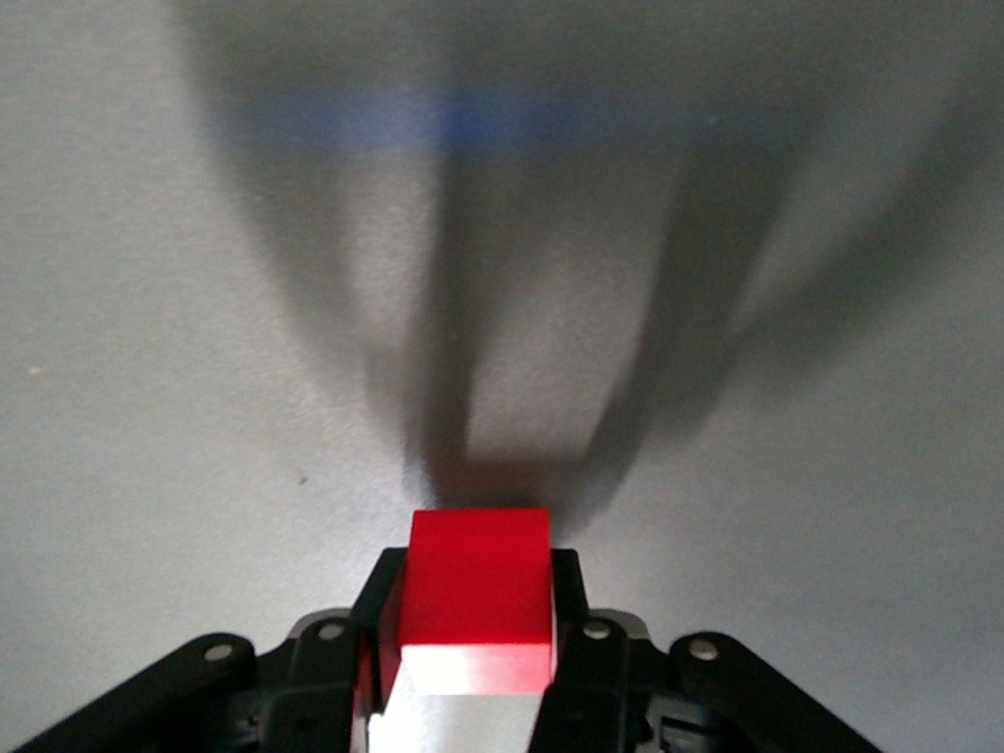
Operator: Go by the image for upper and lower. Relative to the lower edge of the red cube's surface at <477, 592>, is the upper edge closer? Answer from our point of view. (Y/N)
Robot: N
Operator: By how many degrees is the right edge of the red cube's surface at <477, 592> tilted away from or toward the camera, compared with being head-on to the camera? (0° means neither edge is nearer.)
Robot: 3° toward
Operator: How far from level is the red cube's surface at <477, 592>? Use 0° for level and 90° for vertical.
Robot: 85°
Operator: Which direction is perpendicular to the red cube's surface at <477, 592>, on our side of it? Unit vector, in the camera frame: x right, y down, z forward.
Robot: x=-0.02, y=-0.71, z=-0.71
